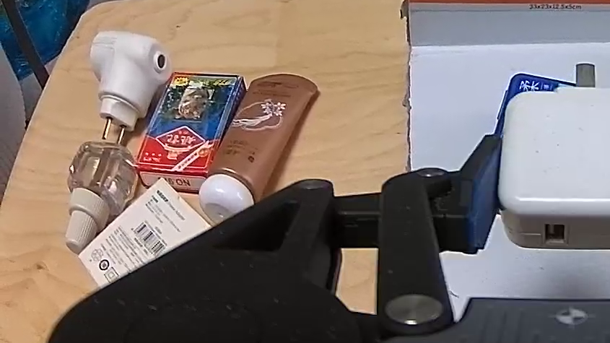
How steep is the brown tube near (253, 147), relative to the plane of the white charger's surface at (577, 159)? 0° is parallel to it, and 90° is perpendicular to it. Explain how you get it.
Ends: upper (298, 71); lower (211, 224)
Axis, lower to upper (right, down, forward): (0.32, -0.67, 0.67)
Other normal: (-0.37, -0.56, -0.74)
Result: 14°
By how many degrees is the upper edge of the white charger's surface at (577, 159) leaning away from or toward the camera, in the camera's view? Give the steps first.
Normal (right, down, forward): (-0.37, -0.56, -0.74)
Result: 35° away
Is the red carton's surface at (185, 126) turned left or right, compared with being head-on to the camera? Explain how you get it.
Normal (right, down, forward): (-0.19, -0.63, -0.76)
Result: Left
